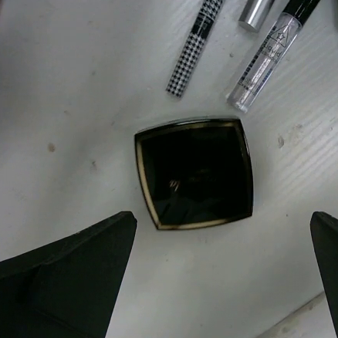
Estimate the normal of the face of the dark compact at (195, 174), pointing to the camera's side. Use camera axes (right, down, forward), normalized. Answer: [-0.14, 0.25, -0.96]
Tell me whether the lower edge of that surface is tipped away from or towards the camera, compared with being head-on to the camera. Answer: away
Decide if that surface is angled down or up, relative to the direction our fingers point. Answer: up
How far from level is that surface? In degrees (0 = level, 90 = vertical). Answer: 1°
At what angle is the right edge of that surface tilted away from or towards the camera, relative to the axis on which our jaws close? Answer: away by 5°
